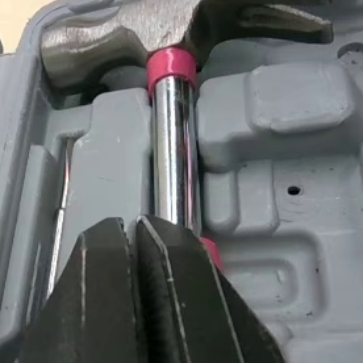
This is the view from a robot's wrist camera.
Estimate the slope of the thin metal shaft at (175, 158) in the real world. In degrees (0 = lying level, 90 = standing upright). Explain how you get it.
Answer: Ends: upper (172, 76); lower (178, 235)
Axis, lower to upper (right, down, forward): x=-0.04, y=-0.87, z=0.50
Up: x=-0.13, y=-0.58, z=-0.80
Result: 6°
